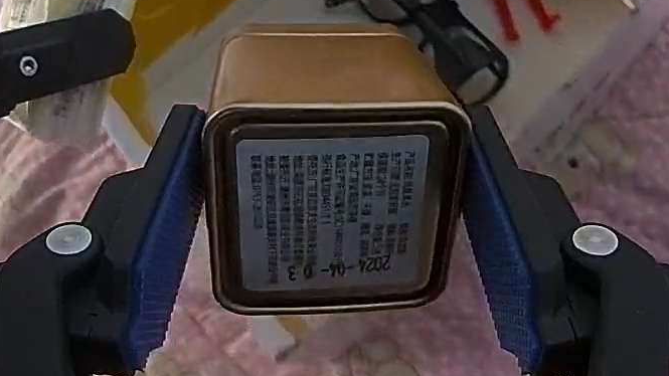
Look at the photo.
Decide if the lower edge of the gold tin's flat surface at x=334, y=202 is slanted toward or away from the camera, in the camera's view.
away
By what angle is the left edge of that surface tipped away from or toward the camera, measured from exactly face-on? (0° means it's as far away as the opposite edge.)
toward by 6 degrees
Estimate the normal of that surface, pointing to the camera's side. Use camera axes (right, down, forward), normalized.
[0.09, 0.48, -0.87]
